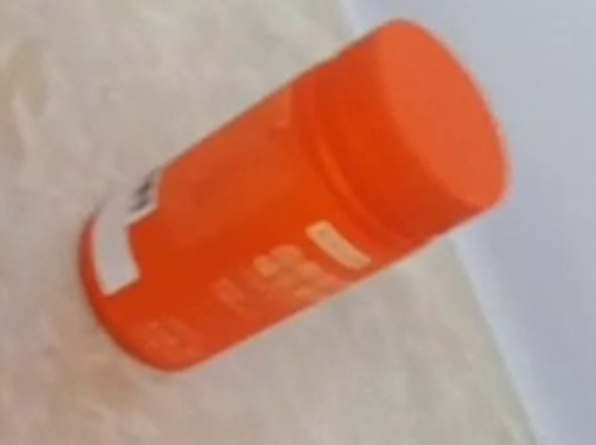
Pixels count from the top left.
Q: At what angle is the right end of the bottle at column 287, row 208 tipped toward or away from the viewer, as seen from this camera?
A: Toward the viewer by 30 degrees.
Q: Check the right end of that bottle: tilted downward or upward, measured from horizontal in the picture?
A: Upward.
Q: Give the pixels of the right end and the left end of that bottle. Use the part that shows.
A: column 477, row 87 and column 103, row 325
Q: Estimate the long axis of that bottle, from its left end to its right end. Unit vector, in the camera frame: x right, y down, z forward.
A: (0.74, -0.46, -0.49)
